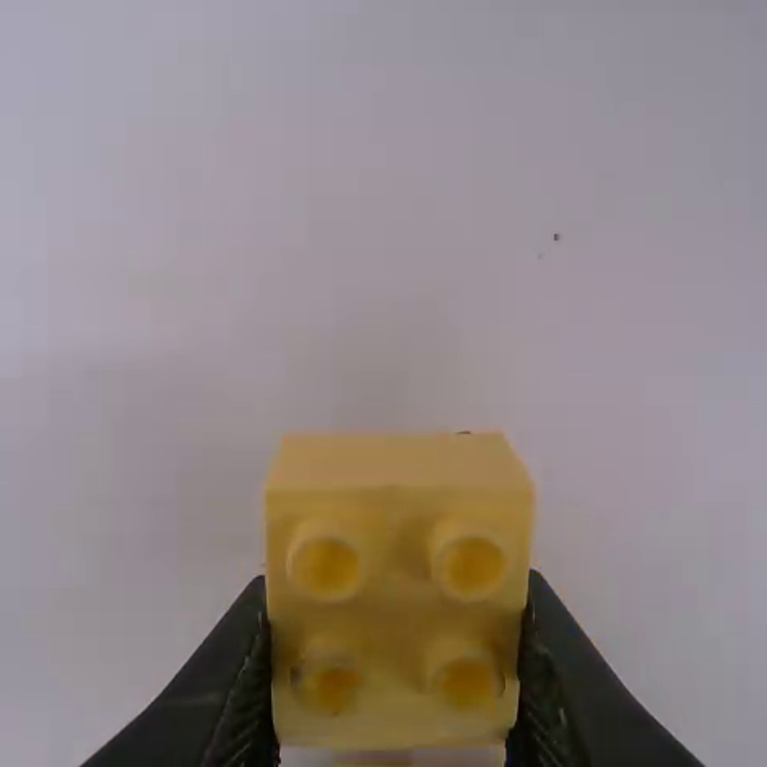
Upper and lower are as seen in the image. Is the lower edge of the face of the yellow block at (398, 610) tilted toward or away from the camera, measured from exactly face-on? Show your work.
Normal (right, down, forward): x=-0.02, y=0.15, z=-0.99
Result: Away
